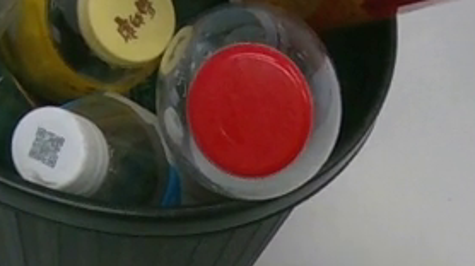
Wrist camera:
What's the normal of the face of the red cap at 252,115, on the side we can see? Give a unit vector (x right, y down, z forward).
[-0.12, -0.01, -0.99]
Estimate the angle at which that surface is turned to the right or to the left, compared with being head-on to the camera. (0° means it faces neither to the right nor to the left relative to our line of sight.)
to the left by 6°
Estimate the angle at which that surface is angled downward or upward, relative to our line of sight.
upward by 2°
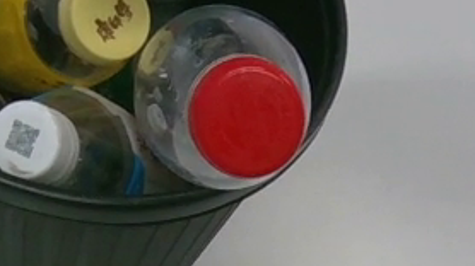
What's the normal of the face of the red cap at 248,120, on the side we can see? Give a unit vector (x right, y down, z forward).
[0.09, -0.02, -1.00]
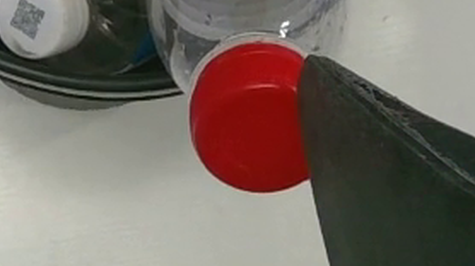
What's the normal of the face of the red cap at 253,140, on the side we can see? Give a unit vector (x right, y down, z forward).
[0.01, 0.51, -0.86]
